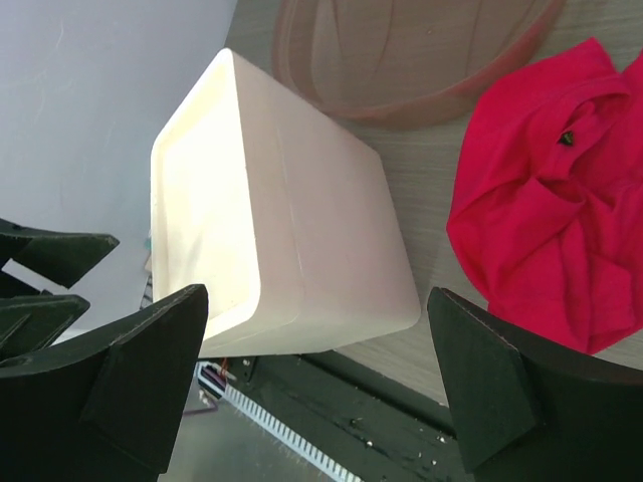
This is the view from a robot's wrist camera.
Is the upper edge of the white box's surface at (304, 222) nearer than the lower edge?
No.

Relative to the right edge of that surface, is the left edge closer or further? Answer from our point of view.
Closer.

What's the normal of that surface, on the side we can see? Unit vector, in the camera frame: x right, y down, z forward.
[0.77, -0.33, -0.55]

